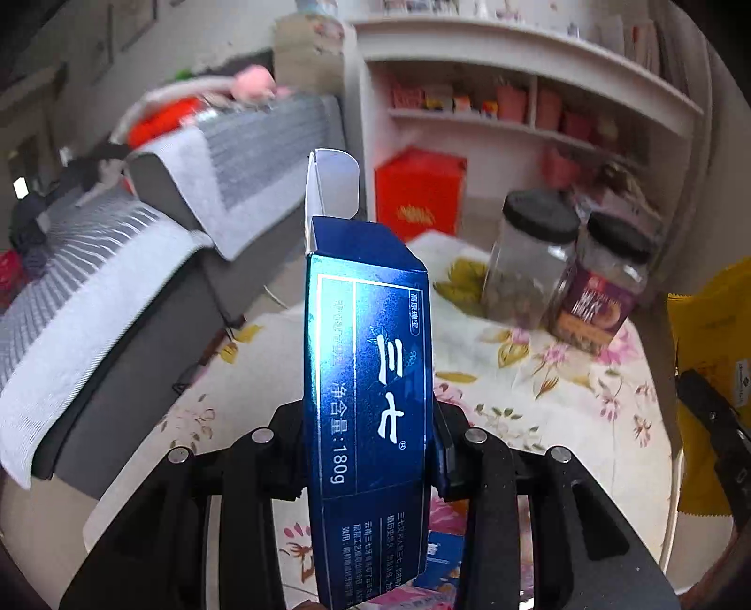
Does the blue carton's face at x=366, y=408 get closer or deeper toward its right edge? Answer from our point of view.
deeper
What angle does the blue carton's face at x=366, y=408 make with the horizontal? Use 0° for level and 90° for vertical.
45 degrees
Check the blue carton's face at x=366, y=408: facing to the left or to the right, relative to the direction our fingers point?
to the right
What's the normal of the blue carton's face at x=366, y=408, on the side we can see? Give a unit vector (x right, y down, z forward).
[0.48, -0.18, -0.86]
